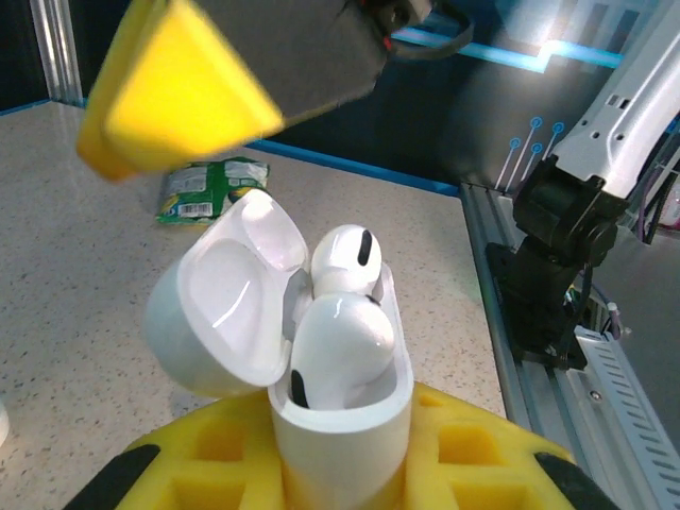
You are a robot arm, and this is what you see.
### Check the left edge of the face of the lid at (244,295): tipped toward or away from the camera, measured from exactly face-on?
toward

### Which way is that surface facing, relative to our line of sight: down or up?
up

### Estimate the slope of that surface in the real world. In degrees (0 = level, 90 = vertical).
38°

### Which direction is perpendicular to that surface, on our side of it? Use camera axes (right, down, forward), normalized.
(0.75, -0.59, -0.30)

